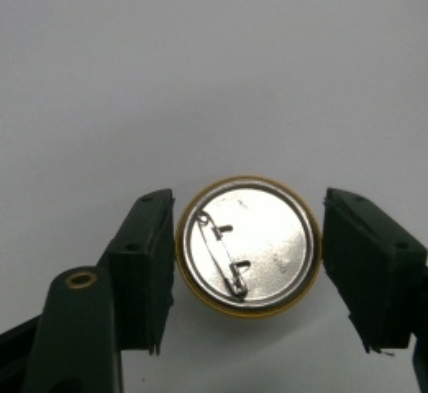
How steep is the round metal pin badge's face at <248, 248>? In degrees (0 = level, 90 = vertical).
7 degrees

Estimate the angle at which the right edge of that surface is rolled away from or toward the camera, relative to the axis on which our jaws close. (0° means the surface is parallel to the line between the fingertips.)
1 degree away

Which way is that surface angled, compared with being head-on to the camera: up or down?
up

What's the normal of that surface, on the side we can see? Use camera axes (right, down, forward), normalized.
[0.03, -0.35, -0.94]

